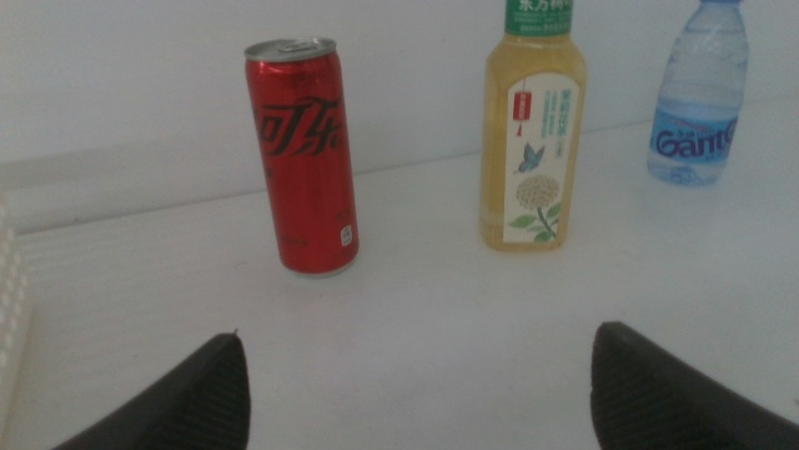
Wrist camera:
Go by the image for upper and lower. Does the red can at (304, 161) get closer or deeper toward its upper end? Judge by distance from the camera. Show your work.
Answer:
Ends: upper (288, 39); lower (319, 275)
Axis, lower to upper (right, down, forward): (-0.01, -0.81, -0.59)
Result: Closer.
